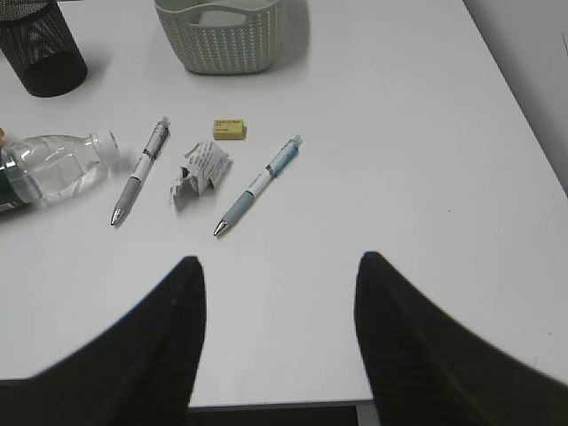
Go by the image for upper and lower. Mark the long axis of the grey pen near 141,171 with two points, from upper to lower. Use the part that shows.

168,118 and 113,226

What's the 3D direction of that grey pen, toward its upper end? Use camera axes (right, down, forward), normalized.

(0.19, -0.81, 0.56)

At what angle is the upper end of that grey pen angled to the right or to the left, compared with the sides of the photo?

27 deg right.

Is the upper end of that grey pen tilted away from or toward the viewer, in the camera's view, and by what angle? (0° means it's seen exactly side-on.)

34 deg away.

